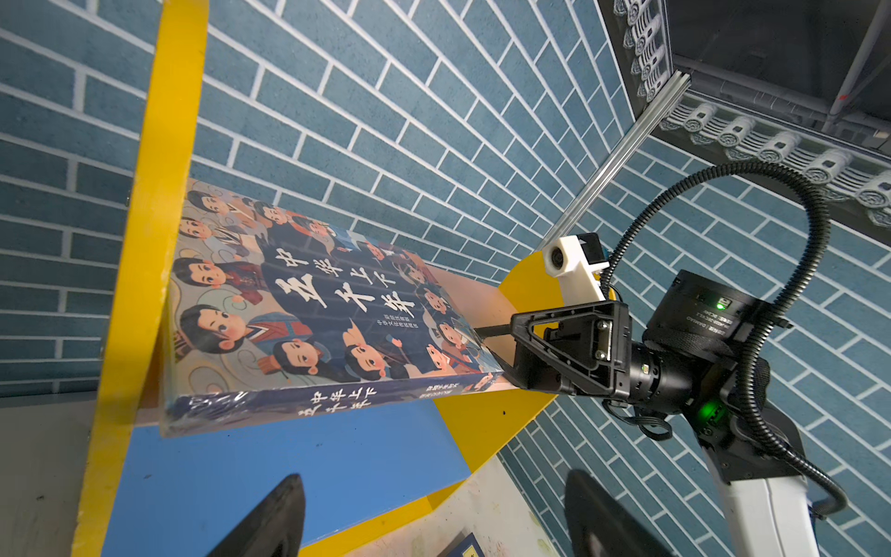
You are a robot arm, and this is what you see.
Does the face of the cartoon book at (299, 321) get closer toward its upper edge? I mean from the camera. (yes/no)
No.
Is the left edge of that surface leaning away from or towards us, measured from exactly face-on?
Towards.
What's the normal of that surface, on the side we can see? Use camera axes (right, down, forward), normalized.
[0.56, -0.76, -0.33]
